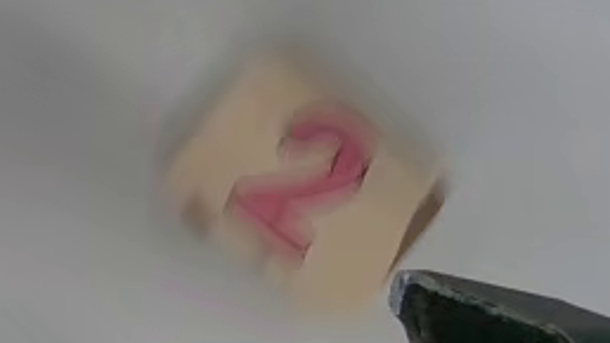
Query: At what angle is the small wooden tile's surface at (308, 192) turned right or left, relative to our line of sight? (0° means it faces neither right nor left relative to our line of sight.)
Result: 13 degrees right
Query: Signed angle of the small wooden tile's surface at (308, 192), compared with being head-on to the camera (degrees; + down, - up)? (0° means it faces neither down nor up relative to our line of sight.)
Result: -4
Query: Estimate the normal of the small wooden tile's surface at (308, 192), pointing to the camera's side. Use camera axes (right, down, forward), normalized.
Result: x=0.23, y=-0.09, z=-0.97
